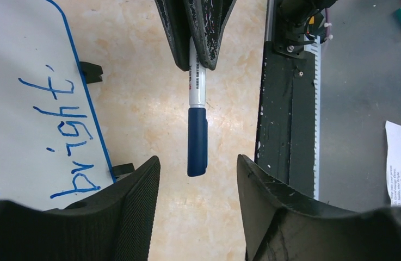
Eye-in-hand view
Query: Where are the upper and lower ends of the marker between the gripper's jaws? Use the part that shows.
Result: <196, 38> and <197, 176>
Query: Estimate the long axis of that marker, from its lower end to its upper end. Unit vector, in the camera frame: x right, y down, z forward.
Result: x=-0.01, y=-1.00, z=-0.05
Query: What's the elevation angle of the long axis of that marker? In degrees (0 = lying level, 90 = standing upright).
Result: 15 degrees
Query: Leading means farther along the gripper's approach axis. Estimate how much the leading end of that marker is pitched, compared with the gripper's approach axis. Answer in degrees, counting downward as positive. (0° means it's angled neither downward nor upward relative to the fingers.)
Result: -43
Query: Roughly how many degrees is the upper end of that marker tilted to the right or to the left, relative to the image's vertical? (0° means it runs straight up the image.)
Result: 0 degrees
